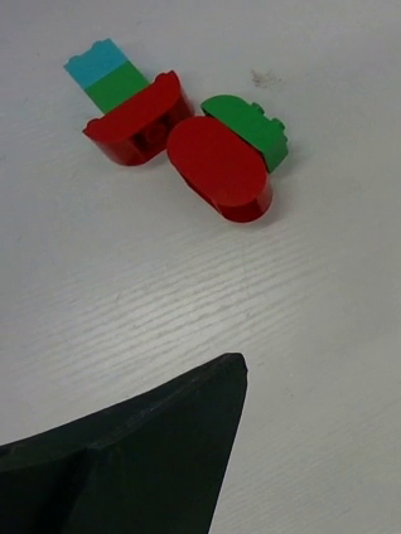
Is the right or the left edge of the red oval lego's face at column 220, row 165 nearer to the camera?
right

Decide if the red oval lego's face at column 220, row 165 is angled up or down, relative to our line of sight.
up

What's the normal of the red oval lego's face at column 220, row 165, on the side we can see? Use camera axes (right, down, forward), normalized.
[-0.22, -0.22, -0.95]

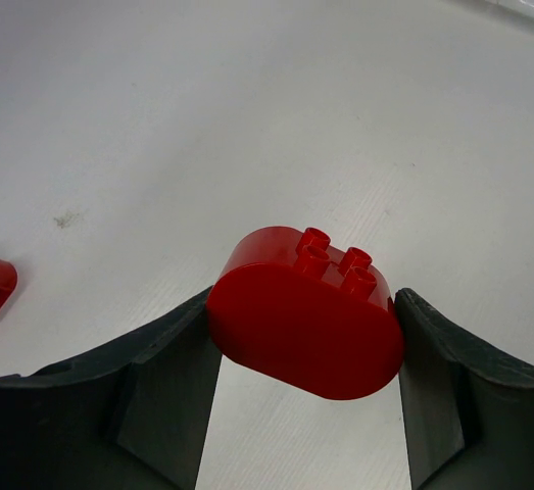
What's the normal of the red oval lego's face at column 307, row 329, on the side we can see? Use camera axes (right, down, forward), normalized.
[-0.16, 0.36, -0.92]

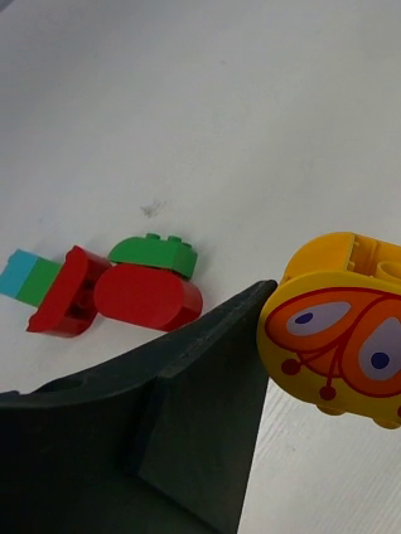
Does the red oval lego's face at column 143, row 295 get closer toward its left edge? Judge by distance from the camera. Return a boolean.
false

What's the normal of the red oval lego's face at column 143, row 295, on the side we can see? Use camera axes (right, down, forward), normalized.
[-0.38, -0.26, -0.89]

